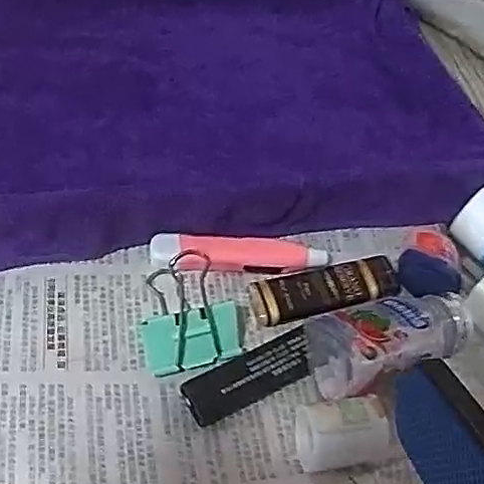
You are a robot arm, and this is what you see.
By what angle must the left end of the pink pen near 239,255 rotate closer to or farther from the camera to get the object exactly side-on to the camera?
Turn it 12 degrees farther from the camera
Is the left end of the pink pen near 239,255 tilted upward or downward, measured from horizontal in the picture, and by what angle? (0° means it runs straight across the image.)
1 degree upward
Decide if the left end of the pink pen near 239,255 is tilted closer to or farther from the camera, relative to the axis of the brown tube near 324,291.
Farther from the camera
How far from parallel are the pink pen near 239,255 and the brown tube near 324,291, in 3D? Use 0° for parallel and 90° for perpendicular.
16 degrees
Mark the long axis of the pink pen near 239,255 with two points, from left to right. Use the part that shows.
148,252 and 330,257
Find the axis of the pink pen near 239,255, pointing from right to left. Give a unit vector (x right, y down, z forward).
(-0.98, -0.03, -0.20)
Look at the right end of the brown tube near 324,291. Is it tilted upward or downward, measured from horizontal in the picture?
Upward
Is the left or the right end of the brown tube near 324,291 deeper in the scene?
The right end
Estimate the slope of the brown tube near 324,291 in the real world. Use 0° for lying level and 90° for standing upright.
2 degrees
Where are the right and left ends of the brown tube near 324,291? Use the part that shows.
396,271 and 252,308
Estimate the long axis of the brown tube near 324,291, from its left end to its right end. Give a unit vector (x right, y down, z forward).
(0.91, -0.18, 0.37)
